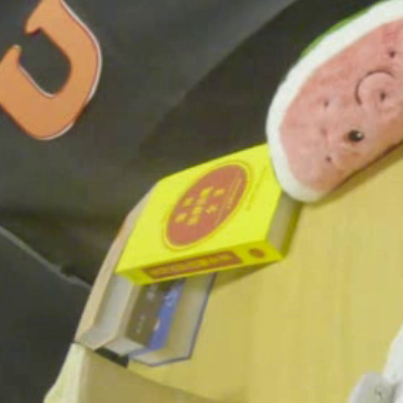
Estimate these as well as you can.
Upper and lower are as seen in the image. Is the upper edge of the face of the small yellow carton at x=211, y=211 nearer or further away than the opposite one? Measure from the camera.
further away
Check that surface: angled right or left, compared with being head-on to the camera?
left
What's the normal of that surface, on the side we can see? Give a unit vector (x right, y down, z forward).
[-0.63, -0.57, -0.53]
